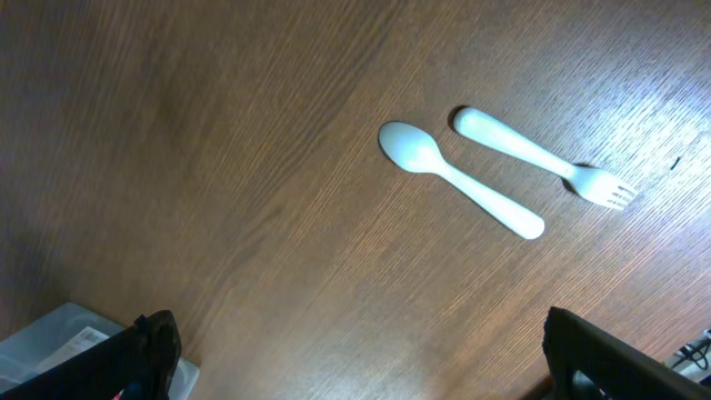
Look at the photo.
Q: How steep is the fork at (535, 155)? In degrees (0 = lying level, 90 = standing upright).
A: 0 deg
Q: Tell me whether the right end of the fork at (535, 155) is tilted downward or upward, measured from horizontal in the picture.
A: downward
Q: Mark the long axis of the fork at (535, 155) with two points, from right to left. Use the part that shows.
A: (630, 202) and (455, 115)
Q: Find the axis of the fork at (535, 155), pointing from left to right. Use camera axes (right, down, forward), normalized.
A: [0.90, 0.43, 0.06]
